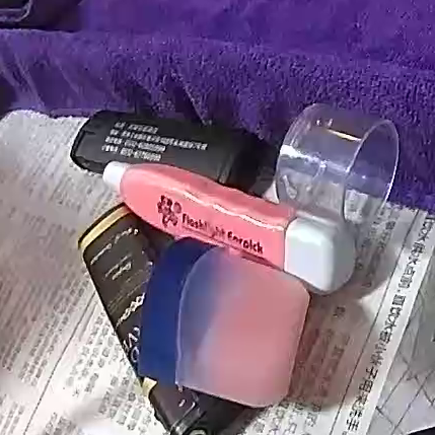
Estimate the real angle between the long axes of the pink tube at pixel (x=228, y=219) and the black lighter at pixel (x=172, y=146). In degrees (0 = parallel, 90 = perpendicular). 5°
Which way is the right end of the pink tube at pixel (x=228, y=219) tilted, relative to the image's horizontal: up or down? Down
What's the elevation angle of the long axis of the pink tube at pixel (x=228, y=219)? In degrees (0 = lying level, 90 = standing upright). 2°
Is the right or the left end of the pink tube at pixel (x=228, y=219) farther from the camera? Left
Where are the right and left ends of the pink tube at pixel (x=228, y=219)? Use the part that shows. (x=356, y=262) and (x=103, y=173)
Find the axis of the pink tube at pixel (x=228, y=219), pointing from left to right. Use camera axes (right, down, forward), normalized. x=0.72, y=0.24, z=-0.64
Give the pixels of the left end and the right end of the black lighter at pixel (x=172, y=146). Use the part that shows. (x=73, y=131) and (x=273, y=162)
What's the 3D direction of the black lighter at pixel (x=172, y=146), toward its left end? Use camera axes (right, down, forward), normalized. x=-0.76, y=-0.16, z=0.63
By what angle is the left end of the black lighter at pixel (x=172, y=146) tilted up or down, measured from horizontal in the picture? 9° up
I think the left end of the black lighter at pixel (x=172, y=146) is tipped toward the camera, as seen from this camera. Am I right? Nope
